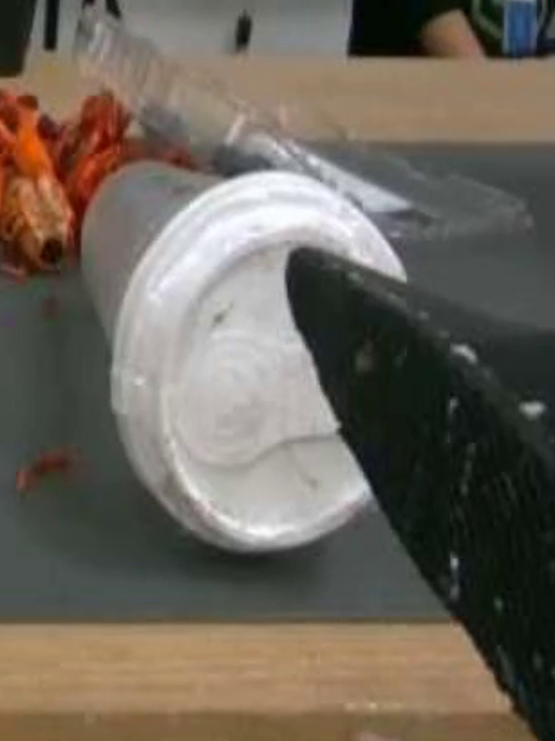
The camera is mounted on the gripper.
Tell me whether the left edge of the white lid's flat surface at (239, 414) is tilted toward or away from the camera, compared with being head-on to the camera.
Toward.
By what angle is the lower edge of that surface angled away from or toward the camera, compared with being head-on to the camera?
20° away.
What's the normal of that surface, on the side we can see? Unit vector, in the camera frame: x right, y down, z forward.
x=0.35, y=0.29, z=-0.89
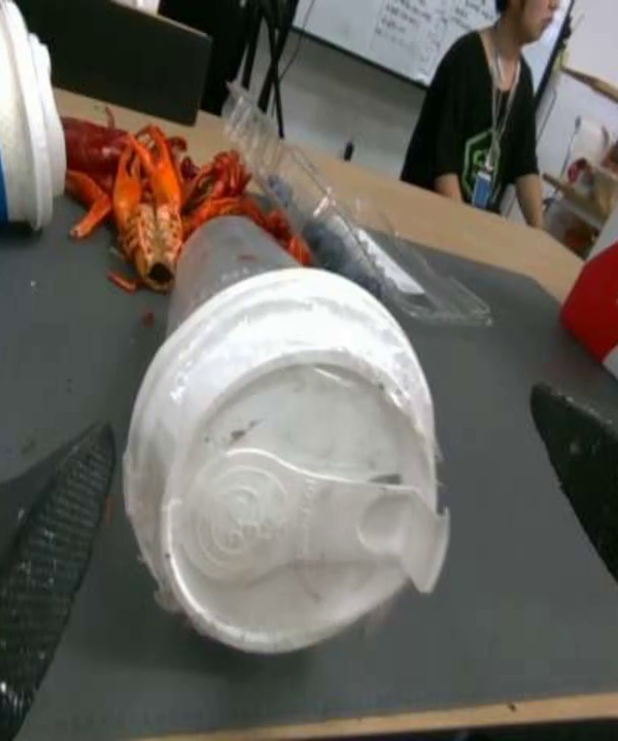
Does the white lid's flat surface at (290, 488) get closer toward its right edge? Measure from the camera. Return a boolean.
False
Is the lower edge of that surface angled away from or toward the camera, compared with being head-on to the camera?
Away.
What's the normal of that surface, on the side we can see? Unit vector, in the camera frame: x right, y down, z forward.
x=0.23, y=0.38, z=-0.89
